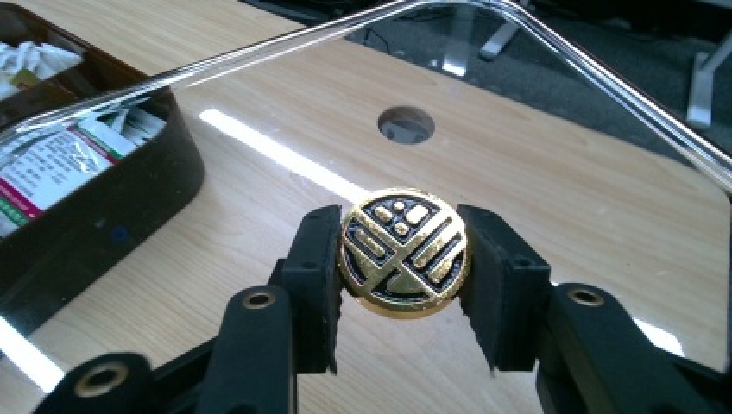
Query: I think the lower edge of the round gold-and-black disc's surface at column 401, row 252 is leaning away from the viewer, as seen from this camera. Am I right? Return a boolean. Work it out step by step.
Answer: Normal (right, down, forward): [-0.05, -0.46, -0.88]
Result: False
